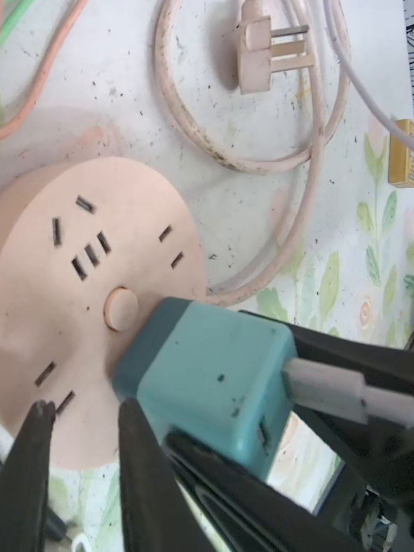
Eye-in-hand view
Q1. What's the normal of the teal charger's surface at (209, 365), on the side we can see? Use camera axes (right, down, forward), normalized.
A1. [-0.19, -0.74, -0.64]

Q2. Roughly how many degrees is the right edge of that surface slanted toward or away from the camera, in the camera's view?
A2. 13 degrees toward the camera

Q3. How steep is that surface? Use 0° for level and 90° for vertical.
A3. 81 degrees

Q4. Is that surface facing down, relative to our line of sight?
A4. no

